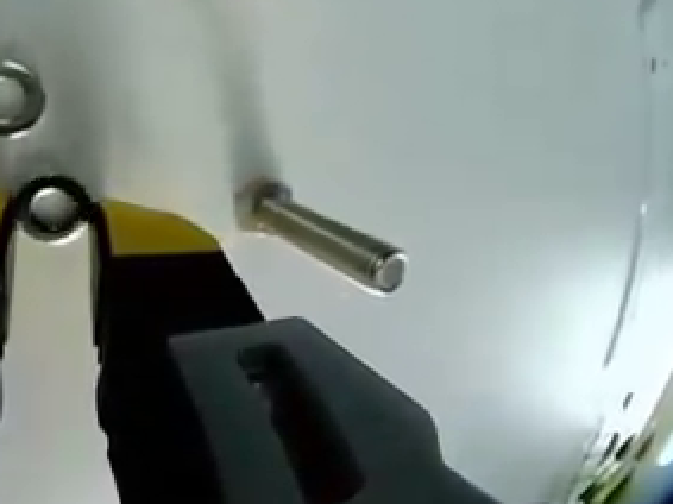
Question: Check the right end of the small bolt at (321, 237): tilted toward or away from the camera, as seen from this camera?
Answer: Toward the camera.

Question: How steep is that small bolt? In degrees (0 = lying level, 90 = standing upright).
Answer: 88 degrees.

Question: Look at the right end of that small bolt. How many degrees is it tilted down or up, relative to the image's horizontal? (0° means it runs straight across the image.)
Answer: 28 degrees down.

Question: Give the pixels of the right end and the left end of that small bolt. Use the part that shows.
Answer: (403, 280) and (238, 191)

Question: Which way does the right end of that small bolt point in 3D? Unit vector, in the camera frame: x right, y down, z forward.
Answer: x=0.53, y=0.31, z=-0.79

